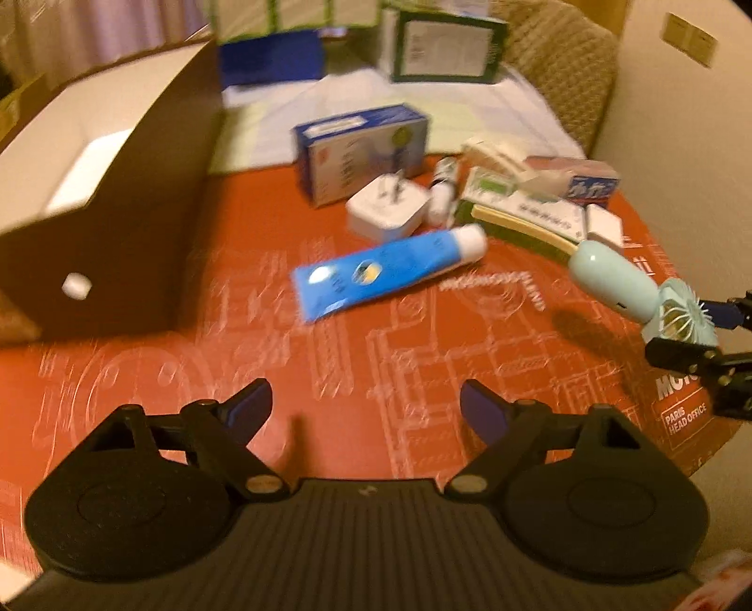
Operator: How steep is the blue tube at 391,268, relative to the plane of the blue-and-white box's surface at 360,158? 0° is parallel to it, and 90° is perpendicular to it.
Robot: 14°.
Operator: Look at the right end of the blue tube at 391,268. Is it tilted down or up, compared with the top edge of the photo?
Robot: Up.
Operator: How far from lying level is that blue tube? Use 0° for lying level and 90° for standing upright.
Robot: 12°.
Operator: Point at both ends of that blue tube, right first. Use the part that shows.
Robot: 485,235 and 296,302
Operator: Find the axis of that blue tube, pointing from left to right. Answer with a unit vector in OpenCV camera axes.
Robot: [0.94, -0.34, 0.06]
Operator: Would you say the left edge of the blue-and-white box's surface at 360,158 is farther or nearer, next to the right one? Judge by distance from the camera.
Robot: Nearer.
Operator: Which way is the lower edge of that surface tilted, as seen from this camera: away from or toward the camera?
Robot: Away from the camera.
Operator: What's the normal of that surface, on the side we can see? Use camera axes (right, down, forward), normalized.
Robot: [0.54, 0.68, -0.49]
